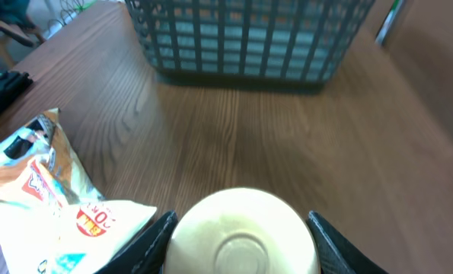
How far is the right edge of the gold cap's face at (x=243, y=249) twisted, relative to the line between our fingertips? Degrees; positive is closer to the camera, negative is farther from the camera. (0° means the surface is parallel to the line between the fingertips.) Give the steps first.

Normal (right, down, forward): [-0.04, -0.37, -0.93]
Line between the fingertips: [1.00, 0.01, -0.07]
Result: -1

